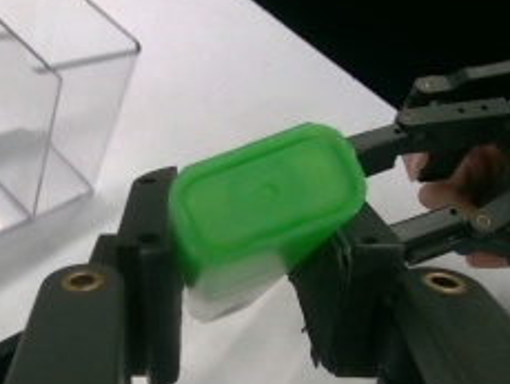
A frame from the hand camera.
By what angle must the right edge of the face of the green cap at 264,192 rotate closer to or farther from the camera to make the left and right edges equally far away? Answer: turn it 7° closer to the camera
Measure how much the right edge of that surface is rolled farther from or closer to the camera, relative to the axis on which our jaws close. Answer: 0°
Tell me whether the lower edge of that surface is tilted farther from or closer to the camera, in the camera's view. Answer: closer to the camera
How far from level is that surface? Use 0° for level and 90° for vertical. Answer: 44°
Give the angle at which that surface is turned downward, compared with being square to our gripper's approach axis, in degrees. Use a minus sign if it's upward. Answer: -20
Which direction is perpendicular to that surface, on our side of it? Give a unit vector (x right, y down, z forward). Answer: [0.10, -0.16, -0.98]
